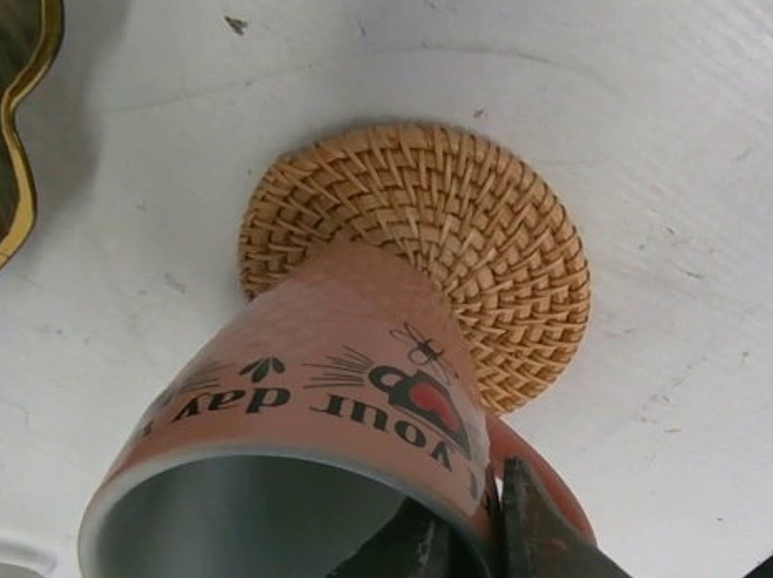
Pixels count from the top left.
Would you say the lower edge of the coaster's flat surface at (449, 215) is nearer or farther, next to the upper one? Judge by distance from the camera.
Farther
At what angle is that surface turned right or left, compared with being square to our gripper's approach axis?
Left by 4 degrees
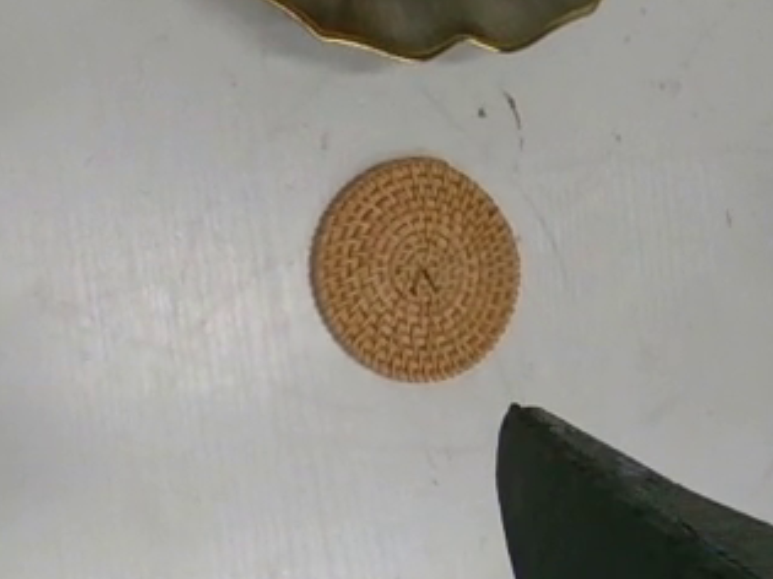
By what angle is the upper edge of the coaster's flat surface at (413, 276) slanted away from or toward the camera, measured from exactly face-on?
0 degrees
